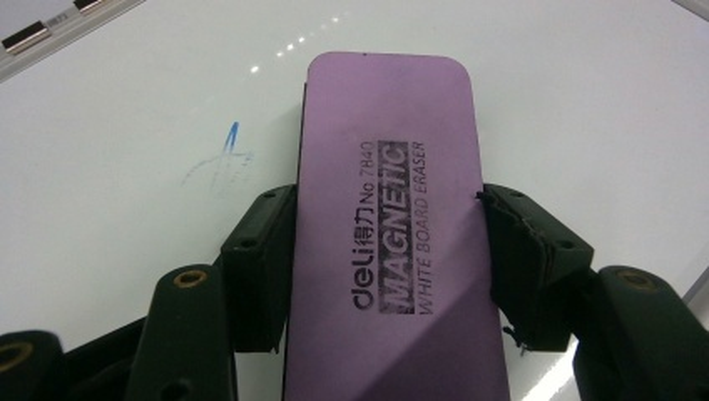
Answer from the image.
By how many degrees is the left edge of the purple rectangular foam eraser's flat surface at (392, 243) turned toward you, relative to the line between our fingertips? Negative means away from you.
2
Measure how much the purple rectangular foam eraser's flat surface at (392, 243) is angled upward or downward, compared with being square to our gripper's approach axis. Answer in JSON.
{"direction": "up", "degrees": 38}
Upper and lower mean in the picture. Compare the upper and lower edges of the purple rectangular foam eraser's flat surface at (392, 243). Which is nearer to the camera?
Lower.
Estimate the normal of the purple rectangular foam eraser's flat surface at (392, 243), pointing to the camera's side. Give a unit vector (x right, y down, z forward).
(0.04, -0.34, -0.94)
